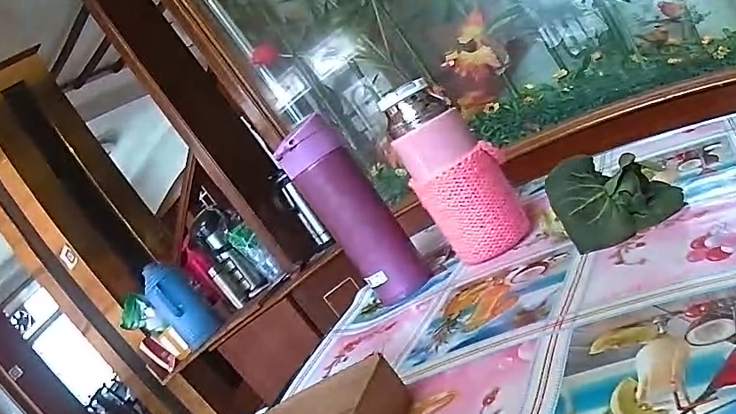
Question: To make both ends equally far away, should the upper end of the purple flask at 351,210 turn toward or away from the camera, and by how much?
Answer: turn it away from the camera by 3 deg

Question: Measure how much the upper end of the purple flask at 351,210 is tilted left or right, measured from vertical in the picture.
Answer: left by 36 deg

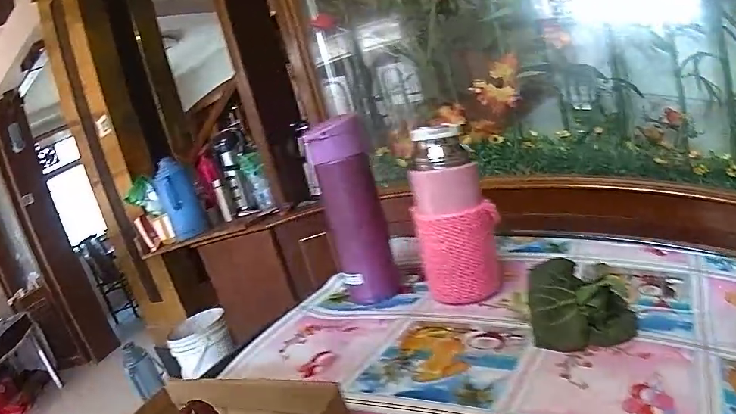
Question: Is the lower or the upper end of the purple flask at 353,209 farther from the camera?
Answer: lower

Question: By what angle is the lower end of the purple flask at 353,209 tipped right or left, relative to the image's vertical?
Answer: right by 15 deg

